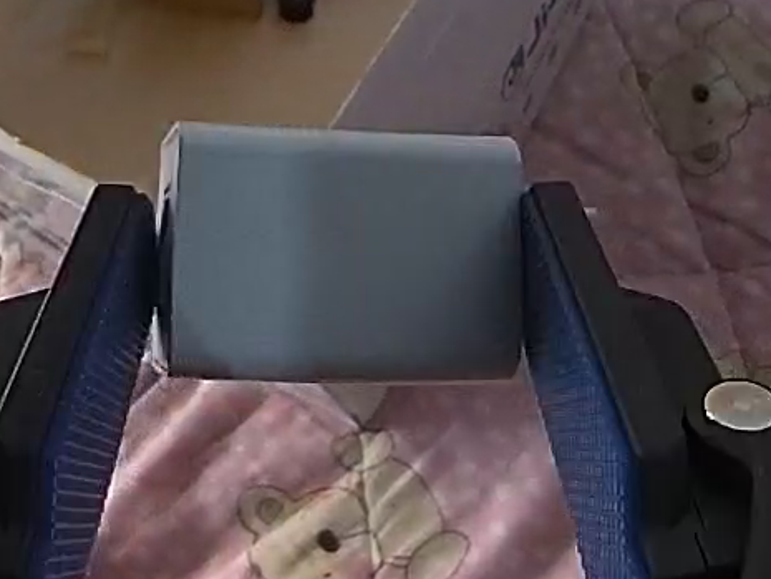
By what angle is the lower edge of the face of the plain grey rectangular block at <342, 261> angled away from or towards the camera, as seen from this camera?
0°
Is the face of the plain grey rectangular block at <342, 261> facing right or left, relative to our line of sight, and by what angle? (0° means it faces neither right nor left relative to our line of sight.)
5° right
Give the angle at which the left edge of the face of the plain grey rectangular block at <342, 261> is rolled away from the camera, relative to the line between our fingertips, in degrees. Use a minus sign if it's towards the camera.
-4
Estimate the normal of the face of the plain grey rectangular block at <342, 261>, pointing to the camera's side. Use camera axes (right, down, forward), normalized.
(0.13, 0.03, -0.99)
